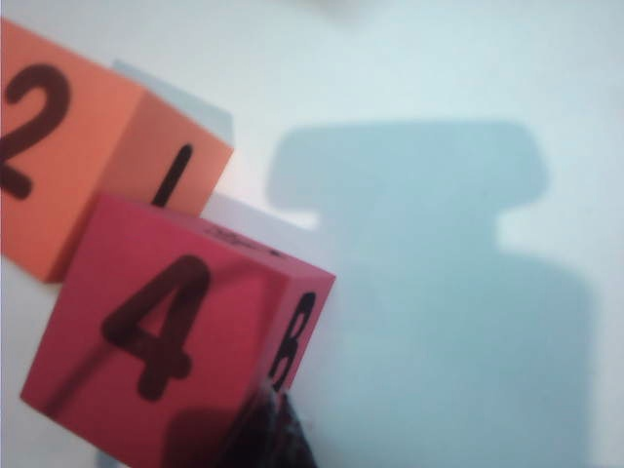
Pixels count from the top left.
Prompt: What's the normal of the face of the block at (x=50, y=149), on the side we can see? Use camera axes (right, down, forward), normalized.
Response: x=-0.21, y=-0.10, z=-0.97

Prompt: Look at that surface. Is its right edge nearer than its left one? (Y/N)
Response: Y

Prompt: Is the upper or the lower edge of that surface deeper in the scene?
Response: Upper.

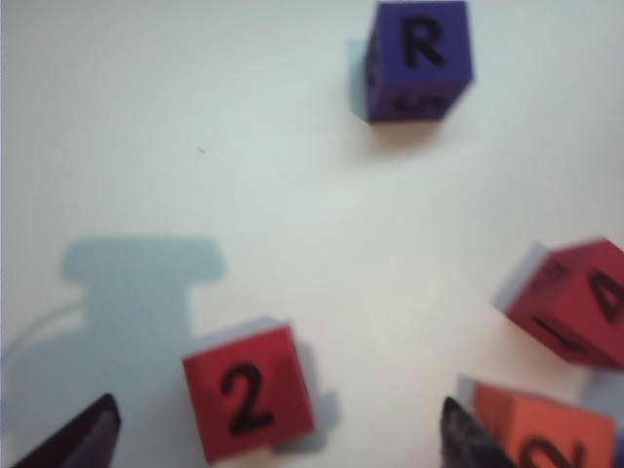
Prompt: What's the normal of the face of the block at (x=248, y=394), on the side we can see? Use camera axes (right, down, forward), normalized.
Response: x=0.02, y=-0.17, z=-0.99

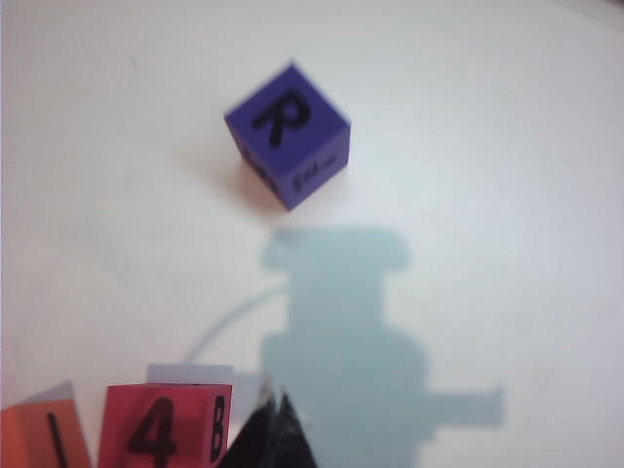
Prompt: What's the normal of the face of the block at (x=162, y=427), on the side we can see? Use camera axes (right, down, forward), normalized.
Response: x=-0.06, y=-0.23, z=-0.97

